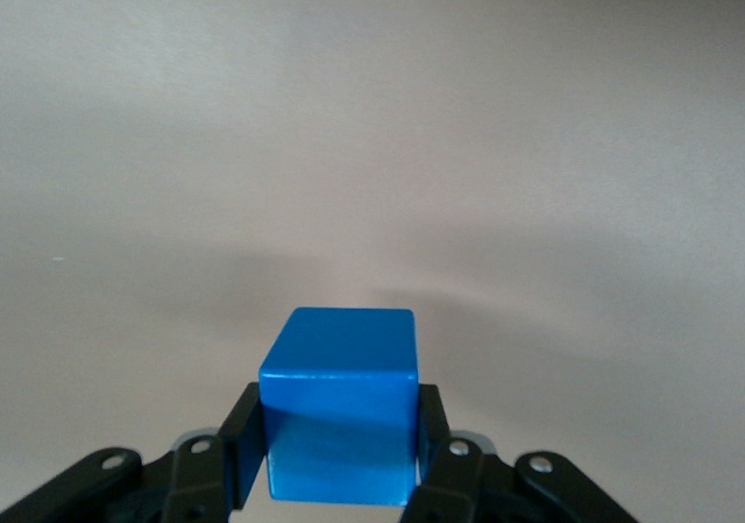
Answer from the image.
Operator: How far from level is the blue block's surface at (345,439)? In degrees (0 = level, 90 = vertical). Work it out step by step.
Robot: Normal (right, down, forward): [-0.02, 0.25, -0.97]
Up: [-0.05, 0.24, -0.97]
Result: 2°
